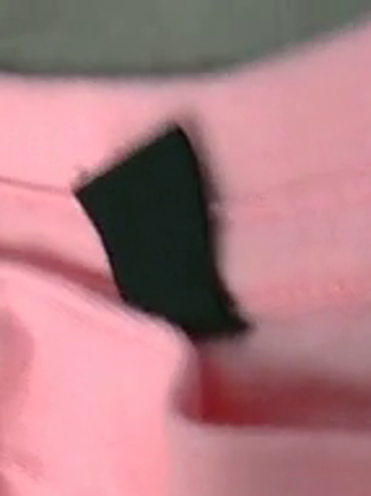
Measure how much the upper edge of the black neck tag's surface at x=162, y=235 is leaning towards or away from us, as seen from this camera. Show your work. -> Normal (right, down, forward): (-0.66, 0.10, -0.75)
Result: 7 degrees towards us
